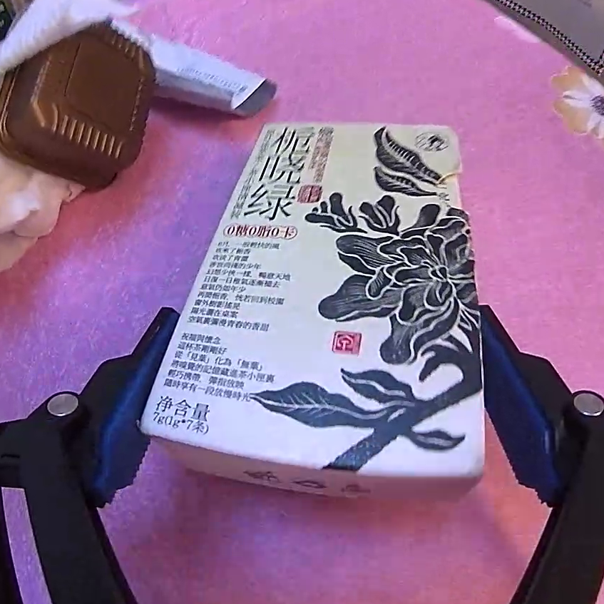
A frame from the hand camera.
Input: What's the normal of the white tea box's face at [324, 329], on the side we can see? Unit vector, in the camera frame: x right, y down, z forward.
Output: (-0.10, -0.56, -0.82)
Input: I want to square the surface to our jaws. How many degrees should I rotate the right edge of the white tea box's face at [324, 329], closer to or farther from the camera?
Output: Turn it farther from the camera by 5 degrees
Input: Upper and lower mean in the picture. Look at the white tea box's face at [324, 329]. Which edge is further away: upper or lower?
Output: The upper edge
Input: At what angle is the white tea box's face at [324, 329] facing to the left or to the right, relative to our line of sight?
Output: To the left by 4 degrees
